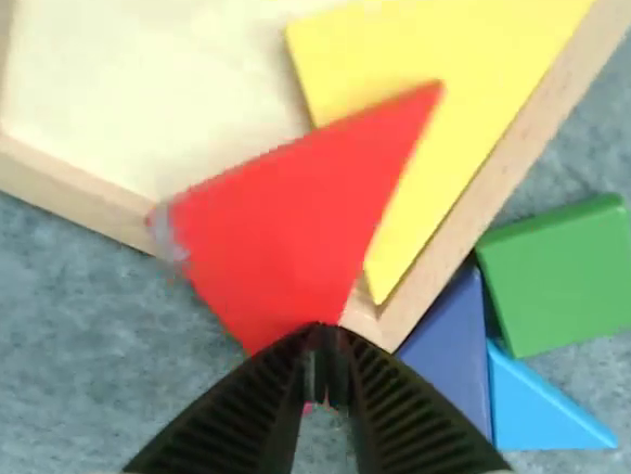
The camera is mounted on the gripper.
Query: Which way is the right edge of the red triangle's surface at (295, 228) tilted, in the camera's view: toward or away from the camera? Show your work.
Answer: Normal (right, down, forward): [-0.17, 0.53, -0.83]
Result: Toward the camera
